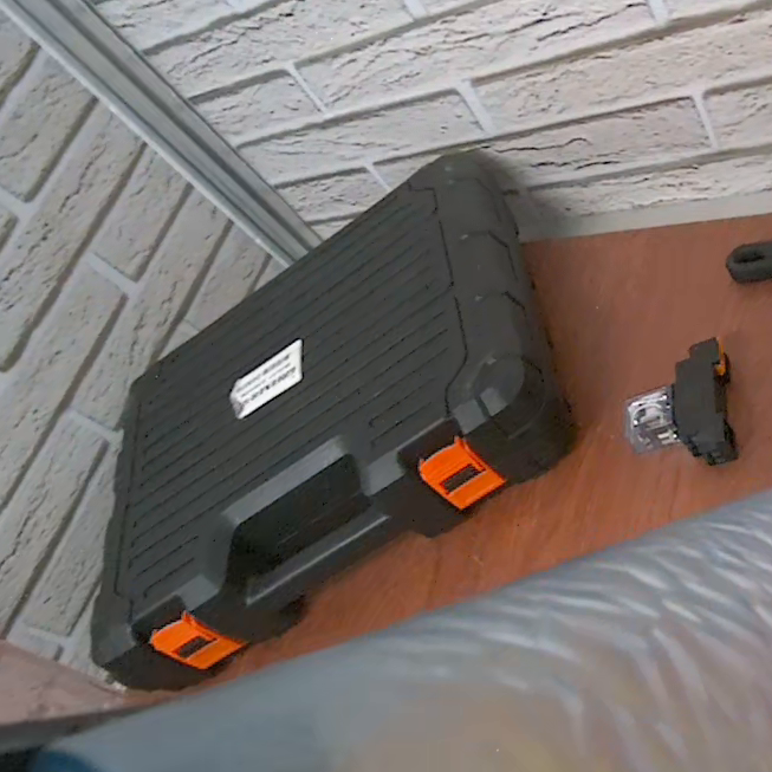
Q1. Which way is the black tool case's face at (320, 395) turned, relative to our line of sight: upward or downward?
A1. Upward.

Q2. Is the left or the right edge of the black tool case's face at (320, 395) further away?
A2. The left edge.

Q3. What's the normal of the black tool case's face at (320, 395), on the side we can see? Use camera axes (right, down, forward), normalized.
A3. x=-0.64, y=-0.53, z=-0.56

